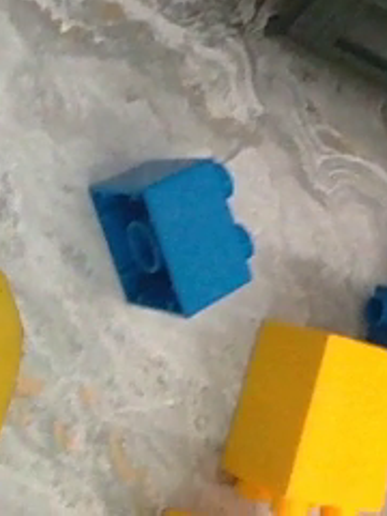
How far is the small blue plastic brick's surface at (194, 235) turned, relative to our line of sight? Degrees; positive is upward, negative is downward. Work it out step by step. Normal (right, down, forward): [0.47, 0.07, -0.88]
Result: -4
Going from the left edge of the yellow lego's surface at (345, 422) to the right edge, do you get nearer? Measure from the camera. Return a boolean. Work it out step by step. Normal (right, down, forward): [0.44, 0.08, -0.89]
Result: false
